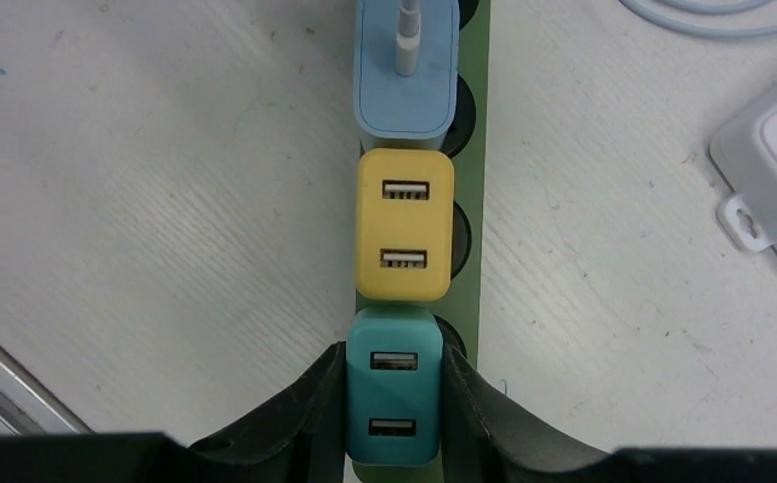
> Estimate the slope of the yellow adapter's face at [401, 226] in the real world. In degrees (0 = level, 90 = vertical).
2 degrees
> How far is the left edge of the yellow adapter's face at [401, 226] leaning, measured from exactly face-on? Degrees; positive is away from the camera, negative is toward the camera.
-5
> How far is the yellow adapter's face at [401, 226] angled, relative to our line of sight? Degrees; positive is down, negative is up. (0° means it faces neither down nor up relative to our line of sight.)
-6
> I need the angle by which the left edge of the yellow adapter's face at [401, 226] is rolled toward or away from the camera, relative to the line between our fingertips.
4 degrees toward the camera
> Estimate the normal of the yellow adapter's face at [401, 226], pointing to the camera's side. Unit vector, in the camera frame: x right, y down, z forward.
[0.06, -0.07, -1.00]
